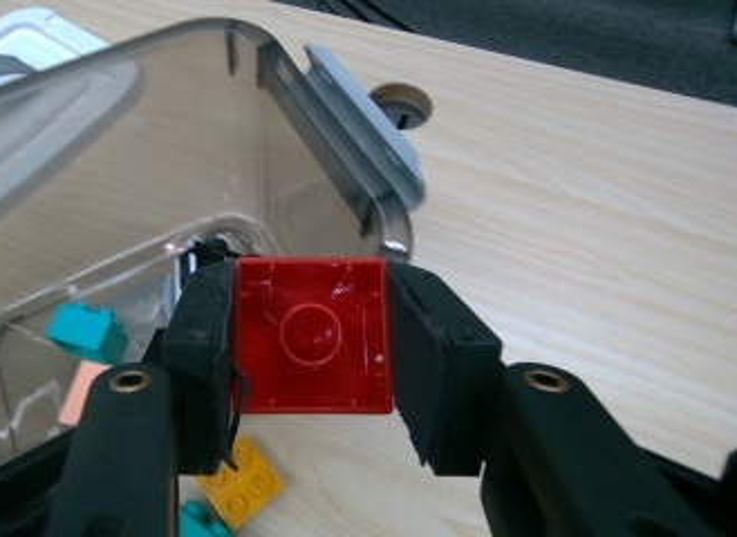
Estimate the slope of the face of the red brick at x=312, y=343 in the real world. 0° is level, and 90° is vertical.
22°
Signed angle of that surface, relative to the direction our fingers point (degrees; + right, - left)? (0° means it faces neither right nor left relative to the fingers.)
-3
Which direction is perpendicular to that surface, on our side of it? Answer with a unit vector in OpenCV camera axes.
(0.16, -0.11, -0.98)
